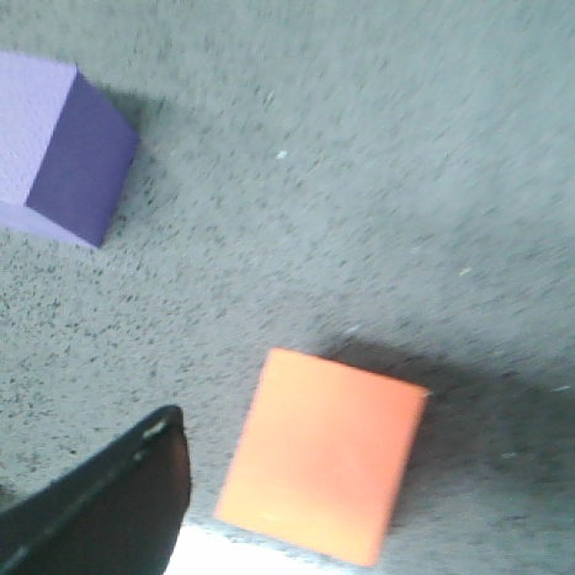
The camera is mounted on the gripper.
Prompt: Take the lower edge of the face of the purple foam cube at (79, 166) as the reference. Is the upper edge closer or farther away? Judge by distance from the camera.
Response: closer

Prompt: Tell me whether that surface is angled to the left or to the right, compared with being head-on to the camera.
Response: right

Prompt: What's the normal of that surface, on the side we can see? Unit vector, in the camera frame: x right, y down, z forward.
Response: x=0.94, y=0.25, z=-0.22

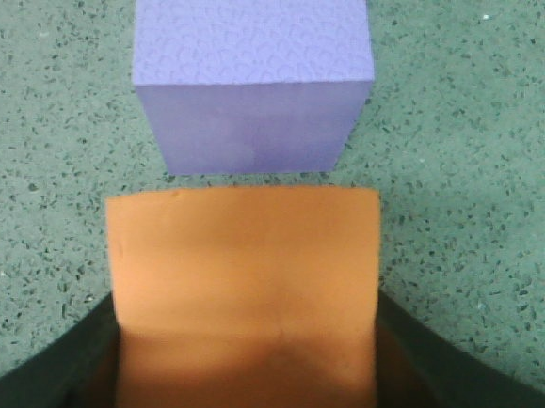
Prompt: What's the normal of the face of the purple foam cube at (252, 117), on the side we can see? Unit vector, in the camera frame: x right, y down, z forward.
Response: x=0.03, y=0.95, z=-0.32

